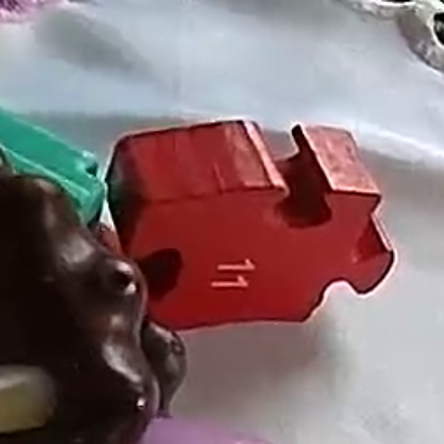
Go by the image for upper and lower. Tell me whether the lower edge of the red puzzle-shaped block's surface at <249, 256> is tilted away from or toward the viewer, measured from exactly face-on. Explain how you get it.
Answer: Normal (right, down, forward): x=0.27, y=0.67, z=-0.69
Result: away from the viewer
